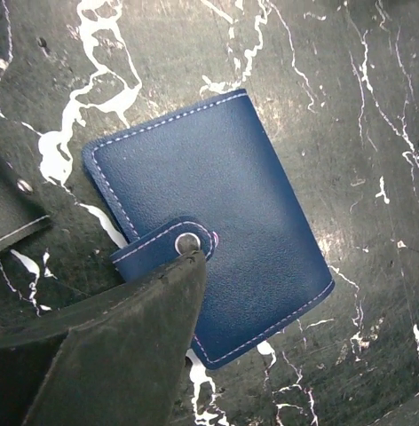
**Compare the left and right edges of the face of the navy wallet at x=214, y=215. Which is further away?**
Right.

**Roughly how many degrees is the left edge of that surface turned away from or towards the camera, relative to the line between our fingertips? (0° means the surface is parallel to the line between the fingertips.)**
Towards by 31°.

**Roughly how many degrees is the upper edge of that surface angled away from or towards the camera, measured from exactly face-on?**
Away by 1°.

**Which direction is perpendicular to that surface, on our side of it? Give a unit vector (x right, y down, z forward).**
(0.25, -0.03, -0.97)

